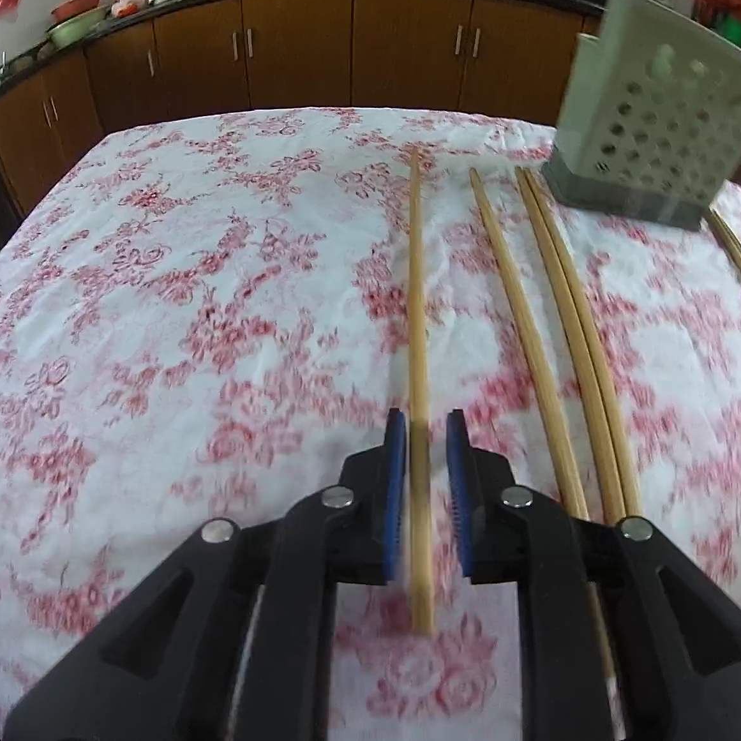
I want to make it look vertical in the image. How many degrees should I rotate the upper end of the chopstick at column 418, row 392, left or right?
turn it 1 degree right

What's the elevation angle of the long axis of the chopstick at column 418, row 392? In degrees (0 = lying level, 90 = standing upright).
0 degrees

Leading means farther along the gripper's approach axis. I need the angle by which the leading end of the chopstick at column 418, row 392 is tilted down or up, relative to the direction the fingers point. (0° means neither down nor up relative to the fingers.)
36 degrees up

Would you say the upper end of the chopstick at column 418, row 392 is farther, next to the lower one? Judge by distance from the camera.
yep

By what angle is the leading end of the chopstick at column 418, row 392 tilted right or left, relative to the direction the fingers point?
1 degree left

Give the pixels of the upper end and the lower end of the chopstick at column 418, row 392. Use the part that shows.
column 415, row 148 and column 423, row 634

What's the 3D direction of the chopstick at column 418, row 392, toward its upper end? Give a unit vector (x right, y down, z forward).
x=0.06, y=-0.85, z=0.53

